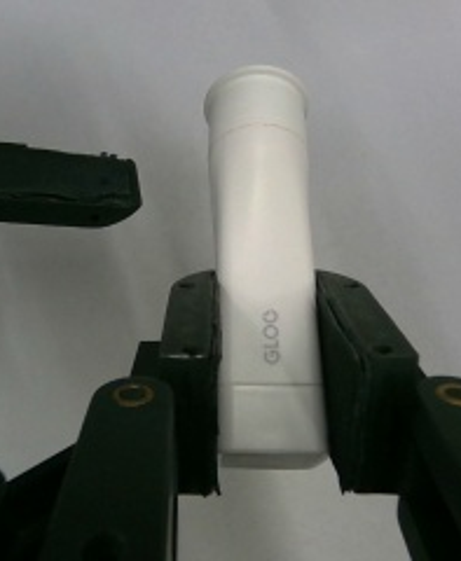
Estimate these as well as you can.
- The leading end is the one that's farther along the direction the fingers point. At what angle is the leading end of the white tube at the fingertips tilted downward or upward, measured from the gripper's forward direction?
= 49 deg upward.
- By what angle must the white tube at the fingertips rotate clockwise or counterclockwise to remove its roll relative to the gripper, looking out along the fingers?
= Turn it 2 deg clockwise.
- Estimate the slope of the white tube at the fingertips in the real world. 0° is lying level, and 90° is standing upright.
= 5 deg.
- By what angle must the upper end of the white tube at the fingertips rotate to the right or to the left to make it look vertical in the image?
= Turn it 4 deg to the right.
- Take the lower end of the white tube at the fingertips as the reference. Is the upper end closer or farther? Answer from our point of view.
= Farther.
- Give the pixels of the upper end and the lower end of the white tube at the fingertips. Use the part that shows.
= (252, 66) and (276, 466)
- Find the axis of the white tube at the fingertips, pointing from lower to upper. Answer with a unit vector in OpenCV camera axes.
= [-0.03, -0.92, 0.39]
